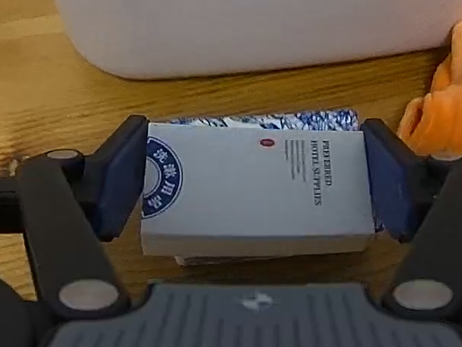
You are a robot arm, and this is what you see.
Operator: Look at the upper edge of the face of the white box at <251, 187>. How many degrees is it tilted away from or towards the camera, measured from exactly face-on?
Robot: away from the camera by 9 degrees
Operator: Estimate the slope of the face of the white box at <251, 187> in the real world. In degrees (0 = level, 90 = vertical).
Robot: 17 degrees
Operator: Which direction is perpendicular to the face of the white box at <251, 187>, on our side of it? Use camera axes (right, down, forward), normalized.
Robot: x=-0.01, y=-0.18, z=-0.98
